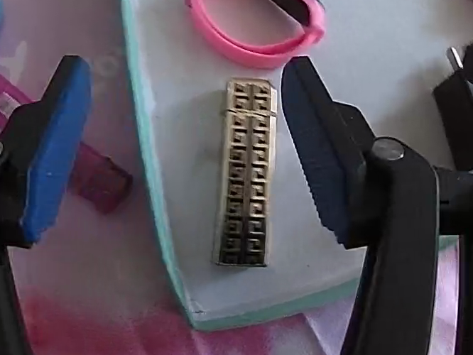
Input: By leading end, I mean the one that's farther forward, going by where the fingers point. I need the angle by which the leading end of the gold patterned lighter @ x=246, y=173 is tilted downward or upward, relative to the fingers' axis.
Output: Up by 38 deg
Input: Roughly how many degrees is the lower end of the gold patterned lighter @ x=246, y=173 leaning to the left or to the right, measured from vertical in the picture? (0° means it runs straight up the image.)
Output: Left by 5 deg
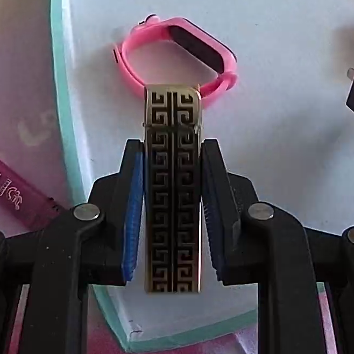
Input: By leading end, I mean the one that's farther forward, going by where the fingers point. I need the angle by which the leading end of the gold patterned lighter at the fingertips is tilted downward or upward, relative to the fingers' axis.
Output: Up by 57 deg
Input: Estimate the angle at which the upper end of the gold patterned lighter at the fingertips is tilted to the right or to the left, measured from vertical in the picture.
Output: Left by 1 deg
